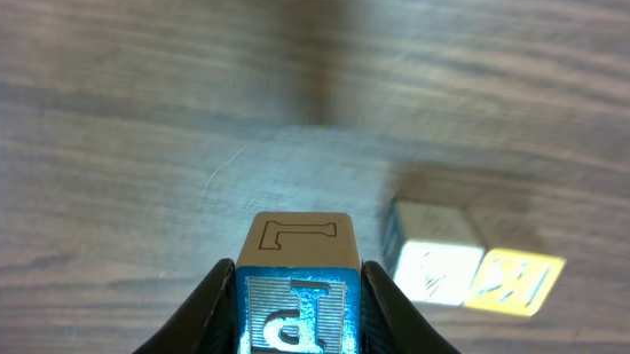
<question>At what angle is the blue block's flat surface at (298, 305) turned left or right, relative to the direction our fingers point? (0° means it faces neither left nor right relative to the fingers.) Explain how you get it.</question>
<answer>Normal (right, down, forward): (-0.01, 0.17, -0.98)
Fingers: (-0.03, -0.49, 0.87)
Result: left by 3°</answer>
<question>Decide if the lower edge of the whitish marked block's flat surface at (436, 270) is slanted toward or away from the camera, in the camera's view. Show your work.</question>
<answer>Normal (right, down, forward): (-0.02, 0.44, -0.90)
Result: away</answer>
